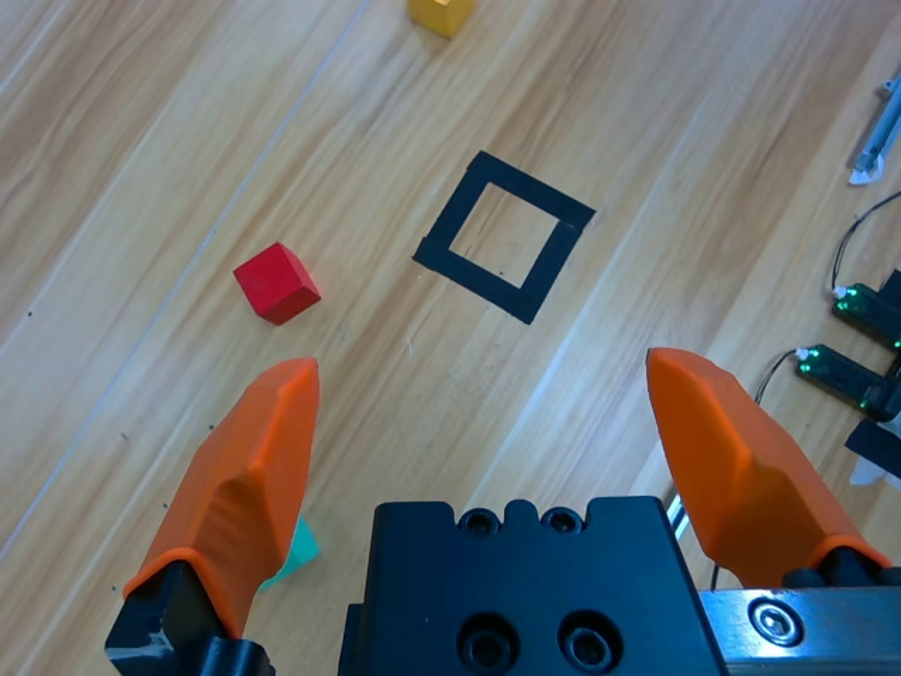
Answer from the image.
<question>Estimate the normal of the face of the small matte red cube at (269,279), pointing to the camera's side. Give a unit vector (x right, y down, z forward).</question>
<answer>[-0.11, -0.17, -0.98]</answer>
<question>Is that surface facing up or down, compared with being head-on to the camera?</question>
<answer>Up</answer>
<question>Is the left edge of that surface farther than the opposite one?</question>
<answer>Yep</answer>
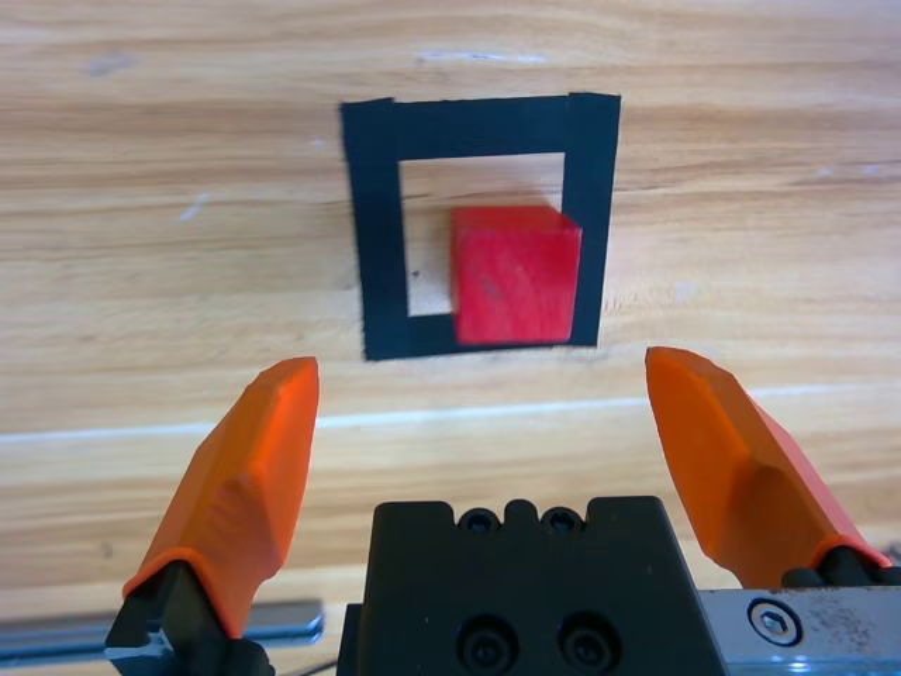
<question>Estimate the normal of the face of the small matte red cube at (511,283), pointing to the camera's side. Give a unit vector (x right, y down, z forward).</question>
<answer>[0.04, 0.45, -0.89]</answer>
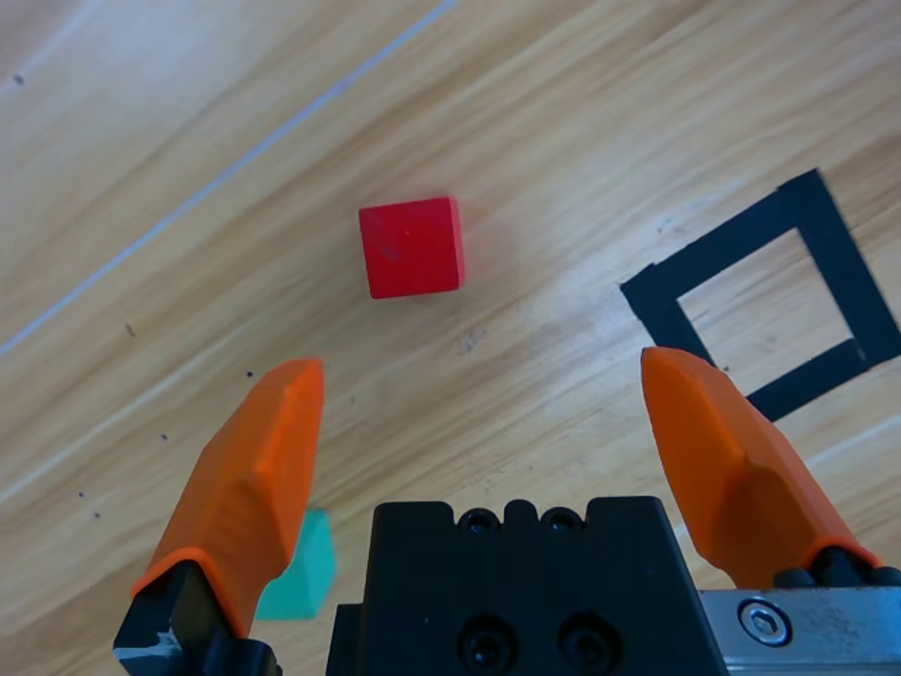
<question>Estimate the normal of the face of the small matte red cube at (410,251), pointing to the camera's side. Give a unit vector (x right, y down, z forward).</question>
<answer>[-0.11, 0.19, -0.98]</answer>
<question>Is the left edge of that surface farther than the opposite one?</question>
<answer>Yep</answer>
